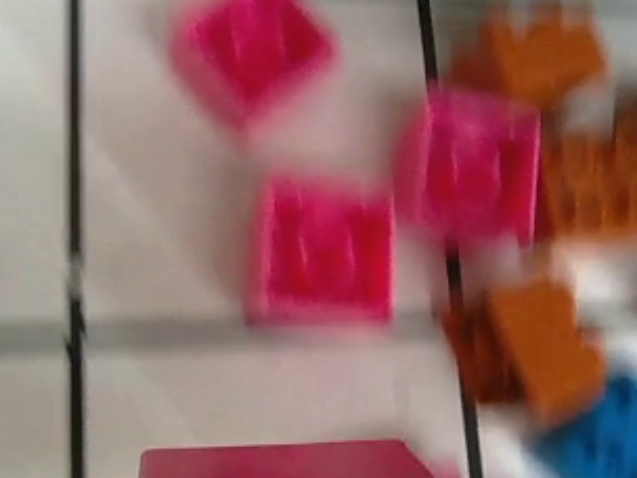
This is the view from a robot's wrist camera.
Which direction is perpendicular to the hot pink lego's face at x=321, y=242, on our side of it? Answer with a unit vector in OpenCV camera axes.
[0.21, -0.23, -0.95]

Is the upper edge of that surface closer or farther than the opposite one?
Farther.

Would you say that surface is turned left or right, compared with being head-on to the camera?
Right.

